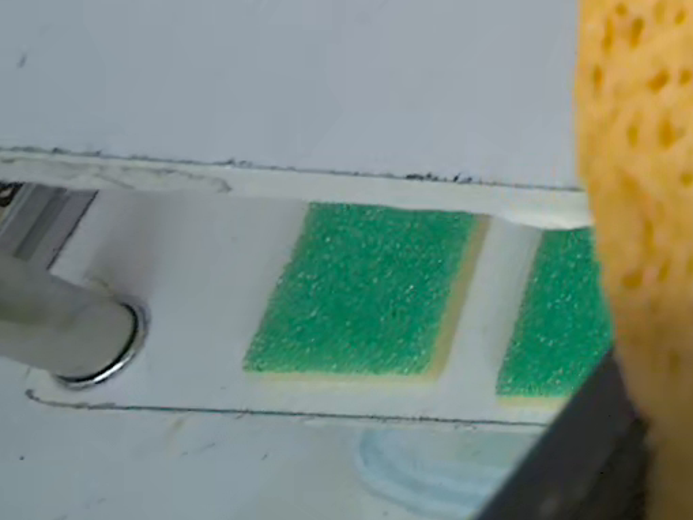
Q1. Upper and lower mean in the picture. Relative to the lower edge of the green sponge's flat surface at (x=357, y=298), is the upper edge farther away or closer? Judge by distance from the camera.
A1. farther away

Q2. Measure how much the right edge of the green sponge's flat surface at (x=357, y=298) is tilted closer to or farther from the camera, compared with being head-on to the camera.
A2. 18 degrees closer

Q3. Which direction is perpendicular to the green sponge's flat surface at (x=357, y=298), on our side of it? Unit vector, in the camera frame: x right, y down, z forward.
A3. x=-0.30, y=-0.27, z=-0.92

